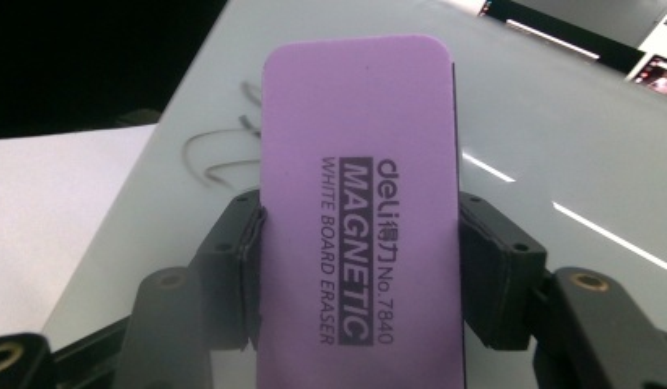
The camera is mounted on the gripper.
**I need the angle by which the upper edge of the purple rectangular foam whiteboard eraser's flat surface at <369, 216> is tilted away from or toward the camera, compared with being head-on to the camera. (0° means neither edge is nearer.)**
Away from the camera by 2 degrees

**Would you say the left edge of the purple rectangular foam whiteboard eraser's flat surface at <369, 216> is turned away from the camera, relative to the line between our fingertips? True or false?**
True

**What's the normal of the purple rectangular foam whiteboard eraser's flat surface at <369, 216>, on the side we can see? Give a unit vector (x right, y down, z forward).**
[-0.13, -0.09, -0.99]

